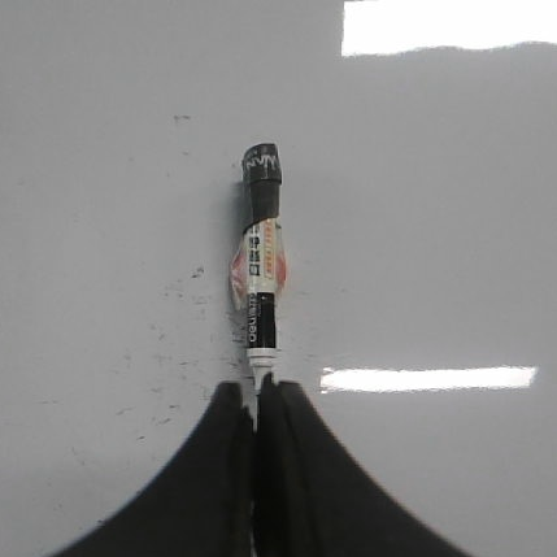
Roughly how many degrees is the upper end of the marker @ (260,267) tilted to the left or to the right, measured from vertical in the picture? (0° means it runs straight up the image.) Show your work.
Ends: upper (264,143); lower (256,390)
Result: 2° right
